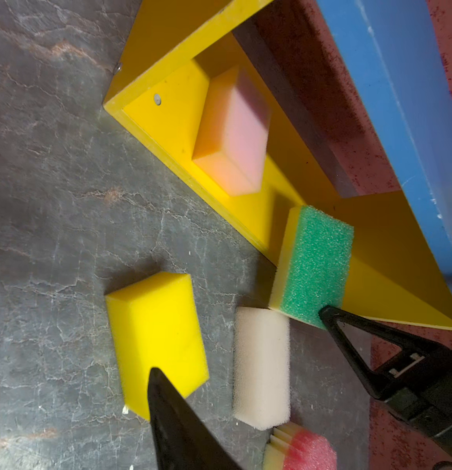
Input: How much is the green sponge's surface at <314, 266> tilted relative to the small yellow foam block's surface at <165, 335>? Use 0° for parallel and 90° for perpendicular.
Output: 20°
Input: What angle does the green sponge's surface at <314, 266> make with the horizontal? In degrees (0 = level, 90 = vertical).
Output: 20°
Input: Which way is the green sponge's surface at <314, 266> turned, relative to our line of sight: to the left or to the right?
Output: Right
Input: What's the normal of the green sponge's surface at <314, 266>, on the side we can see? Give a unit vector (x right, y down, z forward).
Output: (0.65, -0.06, -0.76)
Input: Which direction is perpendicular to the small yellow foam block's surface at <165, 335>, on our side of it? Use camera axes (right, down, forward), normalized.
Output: (0.87, -0.08, -0.49)
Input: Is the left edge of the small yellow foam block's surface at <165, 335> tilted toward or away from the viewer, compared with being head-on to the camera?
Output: Toward
